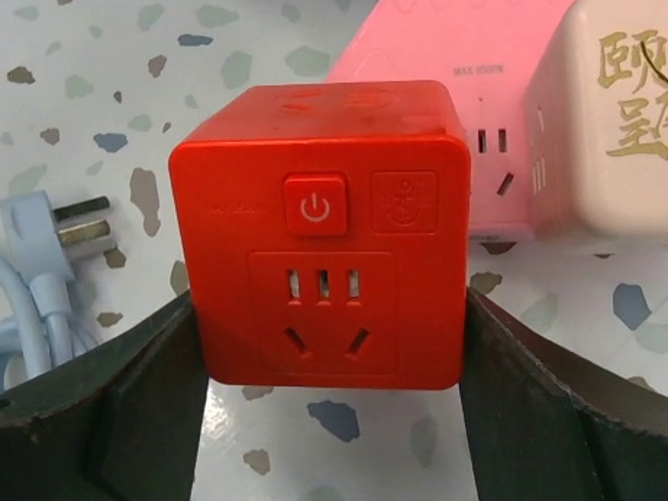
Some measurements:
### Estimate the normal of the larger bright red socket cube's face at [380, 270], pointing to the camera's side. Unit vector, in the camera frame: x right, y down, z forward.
x=-0.10, y=0.43, z=-0.90

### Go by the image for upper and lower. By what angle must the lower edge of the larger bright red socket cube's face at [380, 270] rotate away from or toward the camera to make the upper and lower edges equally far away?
Turn it 28 degrees toward the camera.

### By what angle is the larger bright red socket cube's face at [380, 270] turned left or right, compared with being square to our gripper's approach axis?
6 degrees left.

